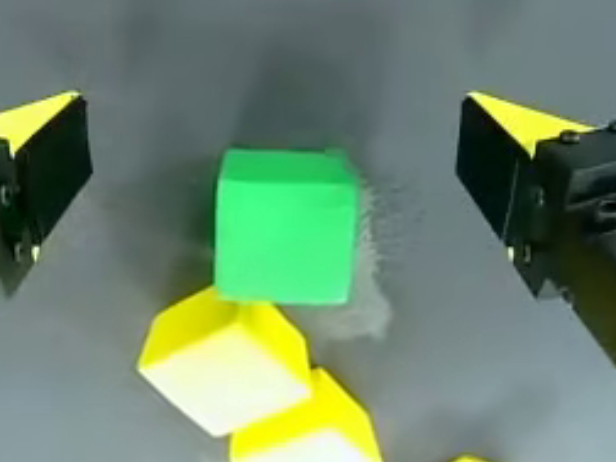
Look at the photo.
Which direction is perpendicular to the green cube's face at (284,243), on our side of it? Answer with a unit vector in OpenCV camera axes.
x=0.12, y=0.34, z=-0.93
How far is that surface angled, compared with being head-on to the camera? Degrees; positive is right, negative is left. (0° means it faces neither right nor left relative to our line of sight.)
5
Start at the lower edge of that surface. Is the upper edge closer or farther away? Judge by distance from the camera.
closer
